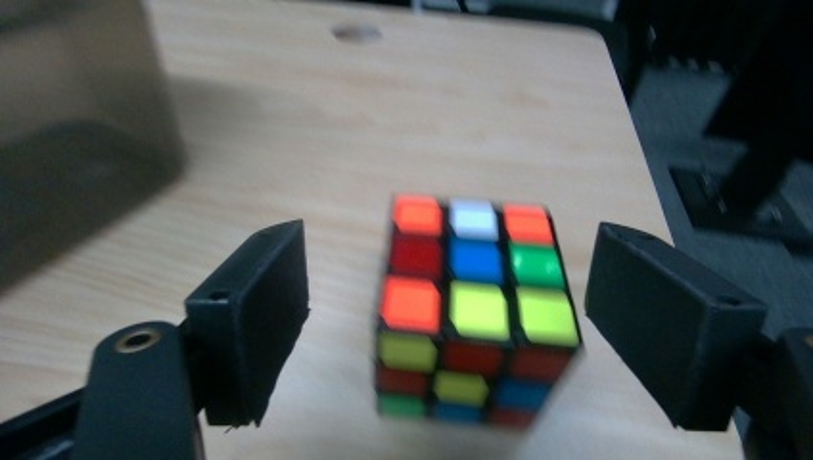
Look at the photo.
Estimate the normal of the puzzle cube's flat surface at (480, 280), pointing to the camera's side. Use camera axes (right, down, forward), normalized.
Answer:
x=0.02, y=-0.72, z=-0.70
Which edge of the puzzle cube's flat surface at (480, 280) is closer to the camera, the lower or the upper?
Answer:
lower
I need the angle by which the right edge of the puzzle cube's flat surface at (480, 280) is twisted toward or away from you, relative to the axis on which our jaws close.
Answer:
1 degree away
